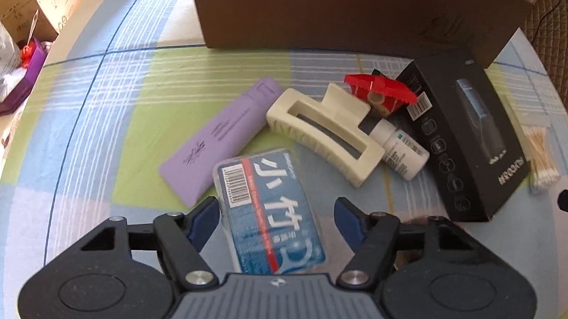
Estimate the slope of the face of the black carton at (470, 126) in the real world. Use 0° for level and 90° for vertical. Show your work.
Normal (right, down, forward): (0.06, -0.25, -0.97)
Up: (0.04, -0.37, -0.93)
Result: 8 degrees.
